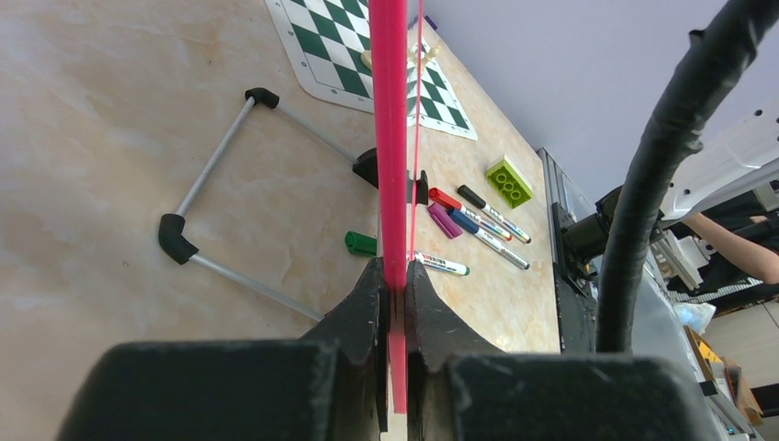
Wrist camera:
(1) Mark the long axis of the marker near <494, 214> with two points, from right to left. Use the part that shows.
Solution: <529, 242> and <459, 187>
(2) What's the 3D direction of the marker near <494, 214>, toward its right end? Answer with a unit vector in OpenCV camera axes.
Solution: x=0.74, y=0.46, z=0.50
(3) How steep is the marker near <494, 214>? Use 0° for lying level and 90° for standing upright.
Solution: 1 deg
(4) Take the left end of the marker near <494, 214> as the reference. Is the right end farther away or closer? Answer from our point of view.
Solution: farther away
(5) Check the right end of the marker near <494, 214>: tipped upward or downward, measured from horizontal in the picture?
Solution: down
